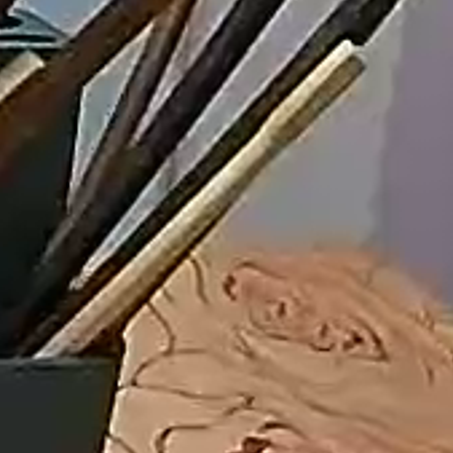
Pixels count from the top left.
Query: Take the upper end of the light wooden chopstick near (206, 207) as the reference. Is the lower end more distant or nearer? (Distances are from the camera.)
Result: more distant
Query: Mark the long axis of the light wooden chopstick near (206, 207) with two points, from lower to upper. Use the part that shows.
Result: (50, 365) and (356, 44)
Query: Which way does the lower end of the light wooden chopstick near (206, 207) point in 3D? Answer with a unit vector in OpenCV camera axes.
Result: (-0.70, 0.68, 0.19)
